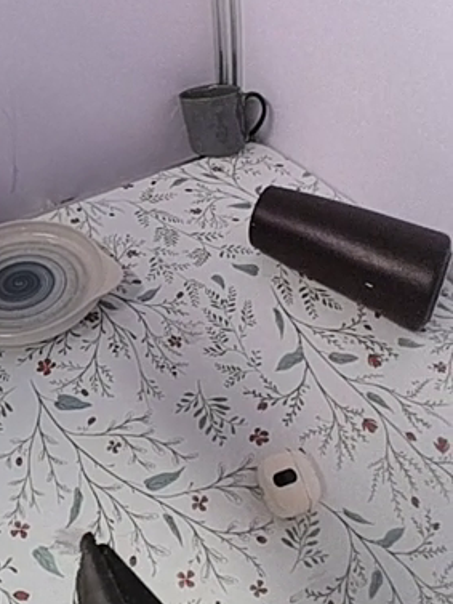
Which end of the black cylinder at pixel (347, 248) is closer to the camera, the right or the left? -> The right end
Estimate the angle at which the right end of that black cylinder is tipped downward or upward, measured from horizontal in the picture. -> Downward by 23°
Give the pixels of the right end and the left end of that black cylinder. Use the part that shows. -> (440, 291) and (253, 210)
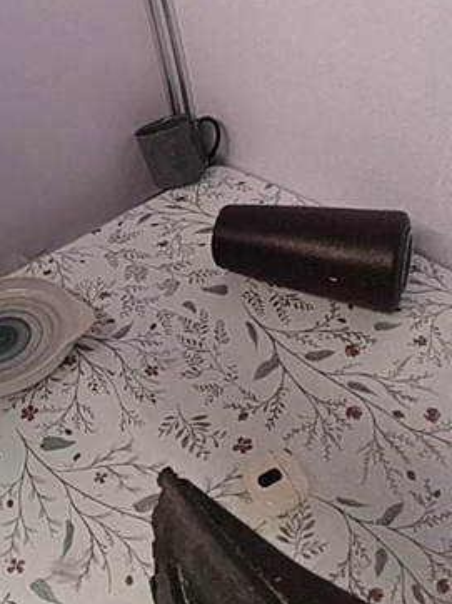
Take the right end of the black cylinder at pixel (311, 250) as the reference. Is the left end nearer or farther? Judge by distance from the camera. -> Farther
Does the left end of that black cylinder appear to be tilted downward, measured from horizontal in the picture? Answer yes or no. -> No
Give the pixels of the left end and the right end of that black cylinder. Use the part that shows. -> (212, 235) and (409, 266)
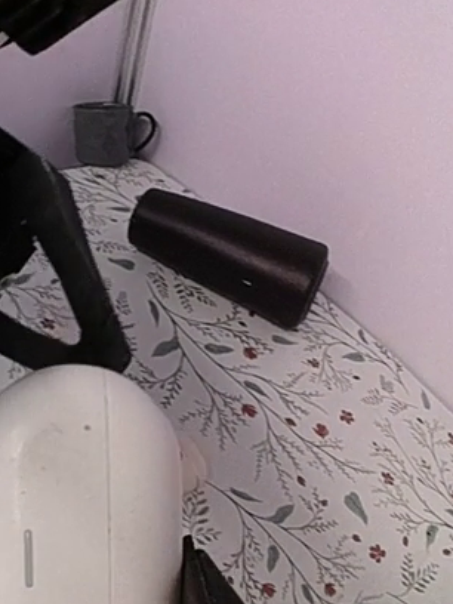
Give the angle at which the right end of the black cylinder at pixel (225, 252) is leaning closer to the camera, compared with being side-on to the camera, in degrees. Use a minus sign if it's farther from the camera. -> 14
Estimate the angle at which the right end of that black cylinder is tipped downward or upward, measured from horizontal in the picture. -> Downward by 24°
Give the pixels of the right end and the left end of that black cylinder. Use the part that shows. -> (315, 294) and (133, 214)
